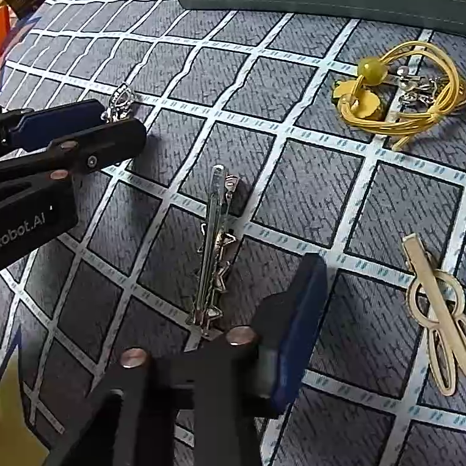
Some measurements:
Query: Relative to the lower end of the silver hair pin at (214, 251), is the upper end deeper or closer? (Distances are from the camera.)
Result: deeper
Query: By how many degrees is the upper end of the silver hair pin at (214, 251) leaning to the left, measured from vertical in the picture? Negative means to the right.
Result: -7
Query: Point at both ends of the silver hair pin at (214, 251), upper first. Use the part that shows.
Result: (227, 166) and (207, 336)
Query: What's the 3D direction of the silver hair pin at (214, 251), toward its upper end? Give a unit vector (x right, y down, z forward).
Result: x=0.14, y=-0.97, z=0.22
